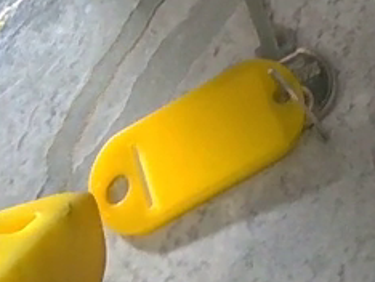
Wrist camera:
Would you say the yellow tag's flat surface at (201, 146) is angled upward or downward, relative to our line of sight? Up.
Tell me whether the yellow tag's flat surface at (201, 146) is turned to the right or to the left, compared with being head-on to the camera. Left.
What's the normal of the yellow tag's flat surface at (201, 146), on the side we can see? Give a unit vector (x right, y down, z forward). x=-0.45, y=-0.25, z=-0.86
